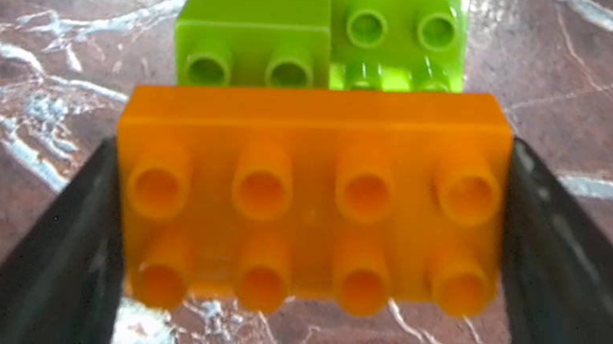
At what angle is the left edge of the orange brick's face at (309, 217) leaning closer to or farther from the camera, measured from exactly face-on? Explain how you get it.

Normal (right, down, forward): x=0.02, y=0.58, z=-0.81
Result: closer by 2 deg

